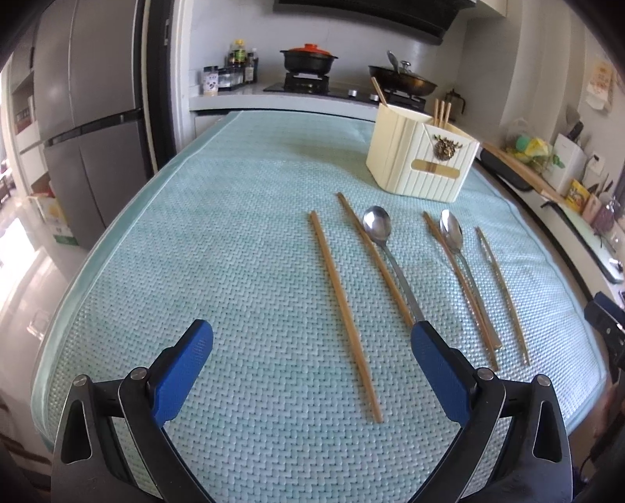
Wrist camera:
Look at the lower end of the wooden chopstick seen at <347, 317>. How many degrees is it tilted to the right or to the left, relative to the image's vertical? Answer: to the right by 18°
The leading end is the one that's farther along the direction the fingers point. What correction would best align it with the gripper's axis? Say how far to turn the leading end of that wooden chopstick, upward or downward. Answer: turn it downward by 29°
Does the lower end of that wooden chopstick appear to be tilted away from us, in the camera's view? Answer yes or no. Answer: no
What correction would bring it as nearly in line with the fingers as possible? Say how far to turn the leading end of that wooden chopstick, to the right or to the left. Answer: turn it to the right by 12°
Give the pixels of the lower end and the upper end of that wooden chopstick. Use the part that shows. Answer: <380, 423> and <312, 211>
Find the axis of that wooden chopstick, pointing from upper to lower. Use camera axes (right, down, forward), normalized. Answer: [0.19, 0.69, -0.70]
